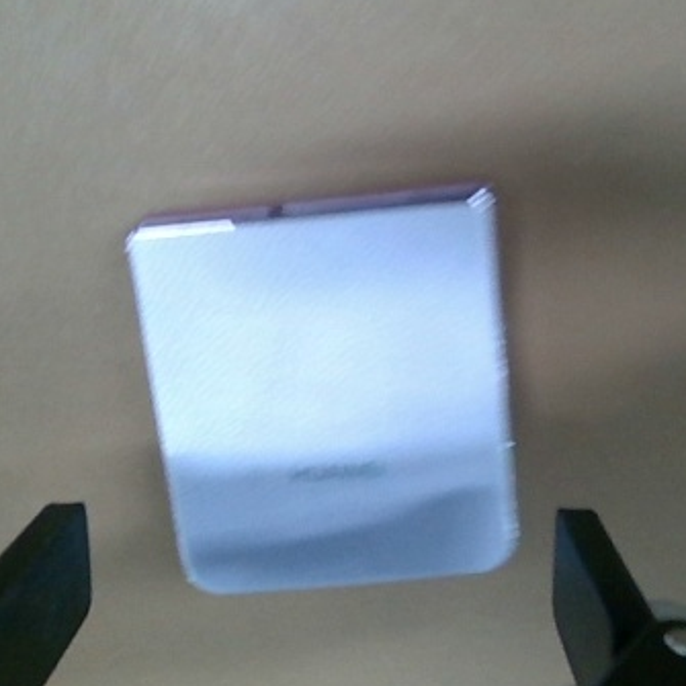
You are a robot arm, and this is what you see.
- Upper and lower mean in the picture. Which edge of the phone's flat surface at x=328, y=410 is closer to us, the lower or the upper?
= Upper
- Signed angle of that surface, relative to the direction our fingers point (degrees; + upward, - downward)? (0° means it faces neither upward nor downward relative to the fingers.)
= -6
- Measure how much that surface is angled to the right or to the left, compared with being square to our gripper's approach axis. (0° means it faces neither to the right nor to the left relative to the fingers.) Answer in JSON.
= {"direction": "left", "degrees": 4}
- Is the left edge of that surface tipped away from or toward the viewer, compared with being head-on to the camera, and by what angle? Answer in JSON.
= {"direction": "away", "degrees": 7}
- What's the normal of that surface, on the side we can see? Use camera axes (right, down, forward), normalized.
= [-0.10, 0.34, -0.93]
